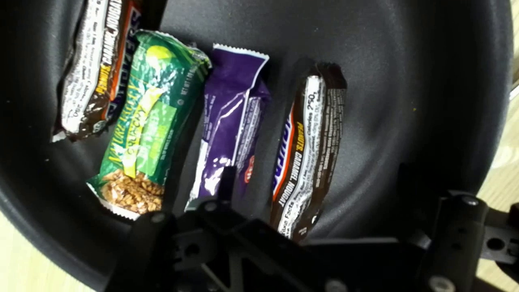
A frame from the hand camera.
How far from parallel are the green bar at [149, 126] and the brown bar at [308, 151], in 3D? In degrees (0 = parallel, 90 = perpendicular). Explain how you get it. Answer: Ends: upper [182, 40]; lower [115, 216]
Axis, lower to upper (right, down, forward): [0.45, -0.81, -0.38]
Other ends: upper [328, 62]; lower [288, 239]
Other axis, lower to upper: [0.13, -0.90, -0.42]
Result: 19 deg
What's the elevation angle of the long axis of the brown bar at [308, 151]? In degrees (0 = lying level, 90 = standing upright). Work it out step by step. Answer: Ends: lower [288, 239]; upper [328, 62]
Axis, upper to lower (right, down, forward): [-0.13, 0.90, 0.42]
Up: [-0.16, 0.36, -0.92]
Result: 3 deg
